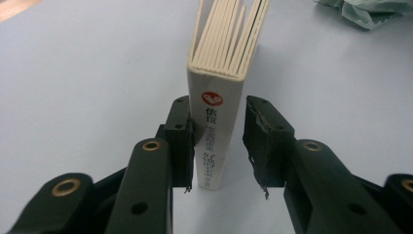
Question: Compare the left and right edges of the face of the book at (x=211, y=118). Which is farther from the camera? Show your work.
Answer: Normal (right, down, forward): (-0.18, 0.76, -0.63)
Result: Left.

